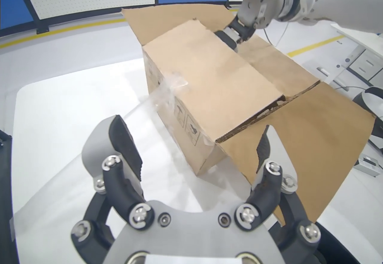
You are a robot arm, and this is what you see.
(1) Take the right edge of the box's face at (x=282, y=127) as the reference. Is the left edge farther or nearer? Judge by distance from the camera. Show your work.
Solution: Normal (right, down, forward): (0.11, -0.45, -0.89)
Result: Nearer.
